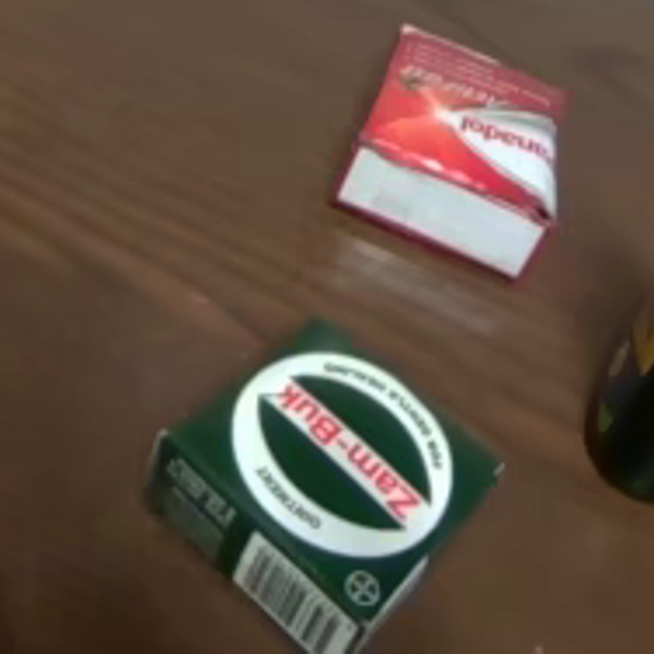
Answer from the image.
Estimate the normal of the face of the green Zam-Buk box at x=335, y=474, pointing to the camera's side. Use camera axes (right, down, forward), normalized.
(0.29, -0.64, -0.71)
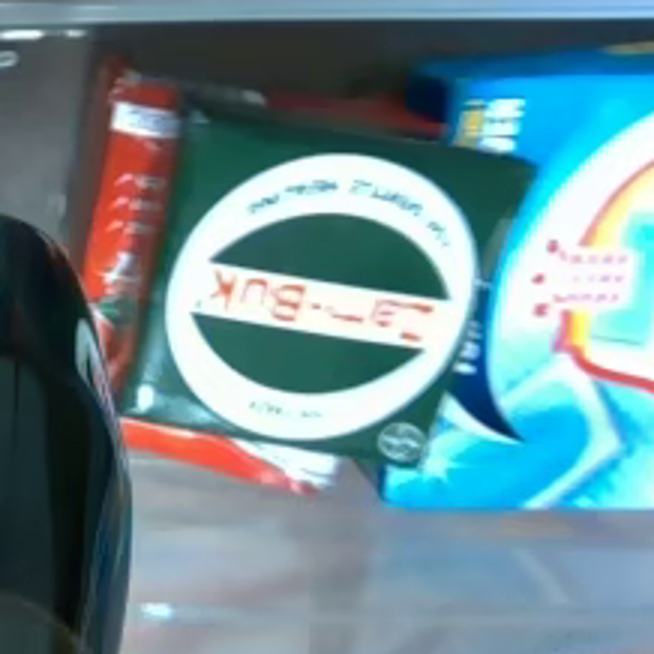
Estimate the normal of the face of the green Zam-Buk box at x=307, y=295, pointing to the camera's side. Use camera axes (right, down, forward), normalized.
(0.29, 0.35, -0.89)
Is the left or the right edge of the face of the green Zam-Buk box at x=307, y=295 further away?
Right.
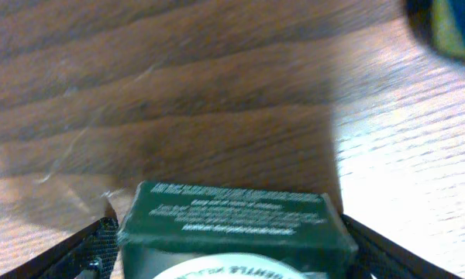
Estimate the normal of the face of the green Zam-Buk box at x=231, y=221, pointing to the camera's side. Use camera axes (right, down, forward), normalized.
(0.09, -0.91, -0.39)
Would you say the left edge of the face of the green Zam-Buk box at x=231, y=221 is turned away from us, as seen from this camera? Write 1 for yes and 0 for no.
0
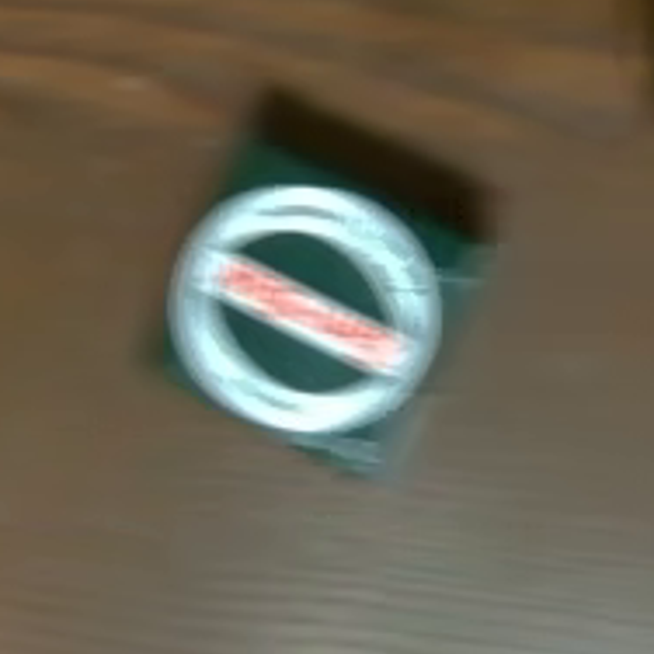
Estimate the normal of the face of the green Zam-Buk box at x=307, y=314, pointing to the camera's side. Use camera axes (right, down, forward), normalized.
(-0.16, 0.11, -0.98)
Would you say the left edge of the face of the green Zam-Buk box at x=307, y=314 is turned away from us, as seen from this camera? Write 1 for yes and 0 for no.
1
